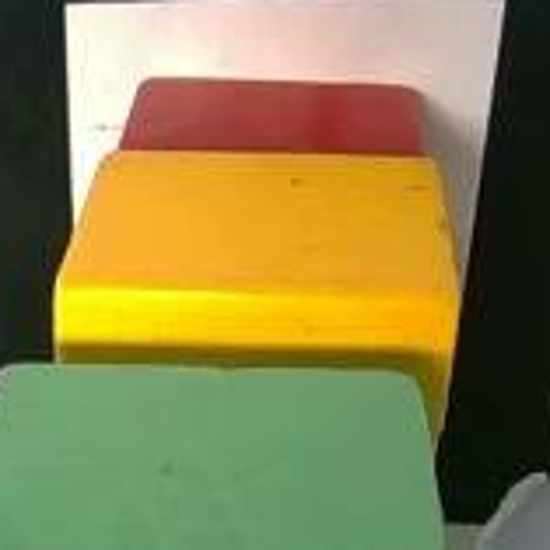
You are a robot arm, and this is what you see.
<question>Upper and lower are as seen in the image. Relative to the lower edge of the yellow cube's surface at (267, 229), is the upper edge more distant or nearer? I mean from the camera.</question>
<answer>More distant</answer>
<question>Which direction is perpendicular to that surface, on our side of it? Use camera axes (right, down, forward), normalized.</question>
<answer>(0.05, -0.91, -0.40)</answer>
